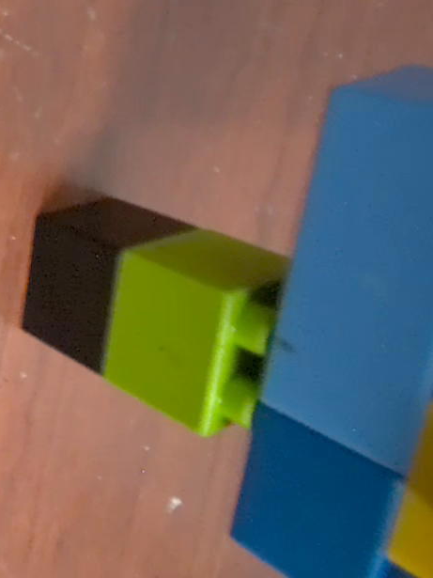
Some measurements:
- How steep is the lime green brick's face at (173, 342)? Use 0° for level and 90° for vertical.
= 84°
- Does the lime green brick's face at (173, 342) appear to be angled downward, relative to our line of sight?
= yes
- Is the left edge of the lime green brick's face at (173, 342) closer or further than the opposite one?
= further
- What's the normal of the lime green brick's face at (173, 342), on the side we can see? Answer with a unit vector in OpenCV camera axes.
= (-0.36, 0.27, -0.89)
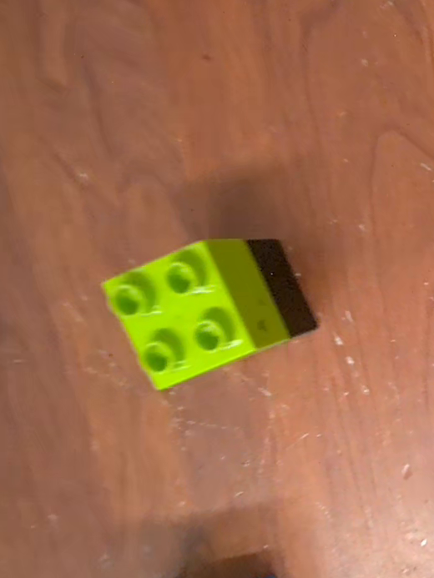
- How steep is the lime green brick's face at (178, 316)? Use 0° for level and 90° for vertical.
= 6°
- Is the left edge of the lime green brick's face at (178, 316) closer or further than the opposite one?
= further
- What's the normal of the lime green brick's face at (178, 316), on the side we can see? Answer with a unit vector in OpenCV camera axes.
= (-0.50, 0.07, -0.87)
